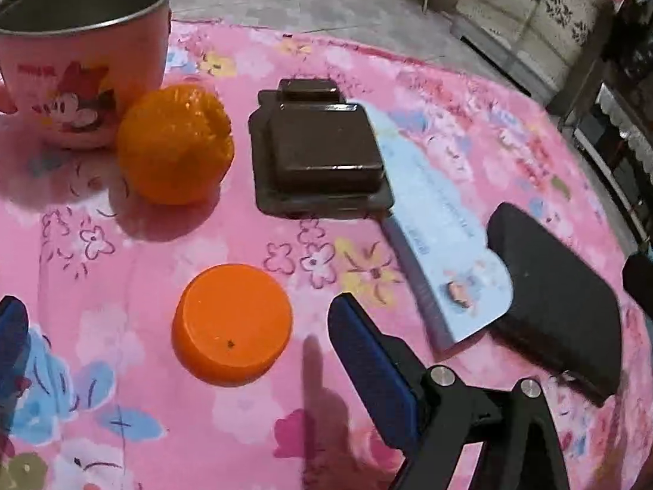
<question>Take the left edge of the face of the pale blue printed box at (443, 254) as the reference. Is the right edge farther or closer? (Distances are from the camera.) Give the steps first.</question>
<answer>Normal (right, down, forward): x=0.30, y=-0.57, z=-0.76
Result: Farther.</answer>
